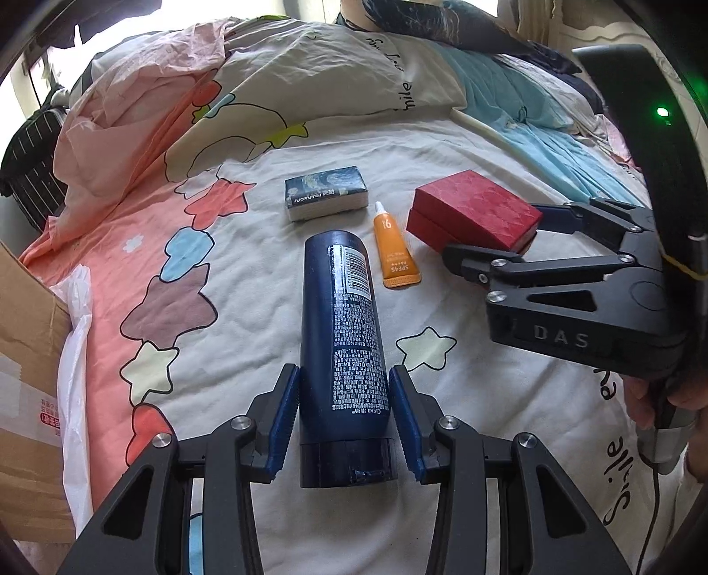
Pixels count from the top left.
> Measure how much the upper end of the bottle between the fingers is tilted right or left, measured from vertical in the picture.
1 degree left
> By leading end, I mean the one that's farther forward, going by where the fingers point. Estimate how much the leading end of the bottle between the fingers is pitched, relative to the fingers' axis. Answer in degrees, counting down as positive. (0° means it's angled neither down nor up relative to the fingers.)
-42
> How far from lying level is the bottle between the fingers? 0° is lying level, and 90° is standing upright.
1 degree
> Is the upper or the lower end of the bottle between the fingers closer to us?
The lower end
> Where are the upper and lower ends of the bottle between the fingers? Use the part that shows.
(x=340, y=230) and (x=345, y=488)
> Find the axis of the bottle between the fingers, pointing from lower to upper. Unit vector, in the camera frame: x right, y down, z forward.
x=-0.04, y=-0.81, z=0.59
